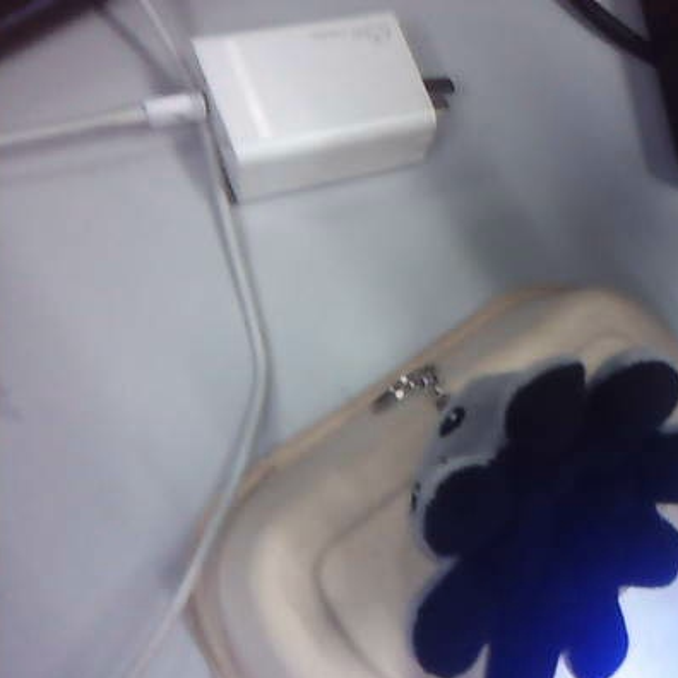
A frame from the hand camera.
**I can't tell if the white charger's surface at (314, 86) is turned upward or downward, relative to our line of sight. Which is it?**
up

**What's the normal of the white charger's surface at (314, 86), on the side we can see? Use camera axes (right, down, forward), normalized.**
(0.12, -0.26, -0.96)

